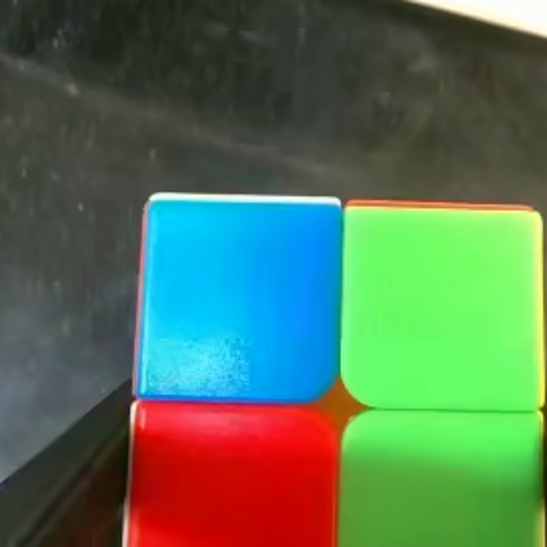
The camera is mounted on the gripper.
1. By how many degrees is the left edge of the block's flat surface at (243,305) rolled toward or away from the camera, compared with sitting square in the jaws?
1° toward.
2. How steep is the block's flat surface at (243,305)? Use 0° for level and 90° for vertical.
15°.
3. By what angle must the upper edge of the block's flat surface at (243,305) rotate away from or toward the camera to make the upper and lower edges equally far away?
Turn it 3° toward the camera.
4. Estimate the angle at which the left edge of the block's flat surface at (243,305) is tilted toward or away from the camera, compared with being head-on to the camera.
7° away.
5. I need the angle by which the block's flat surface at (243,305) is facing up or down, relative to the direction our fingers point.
41° up.
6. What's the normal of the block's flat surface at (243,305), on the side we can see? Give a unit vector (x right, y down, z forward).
(-0.07, -0.10, -0.99)
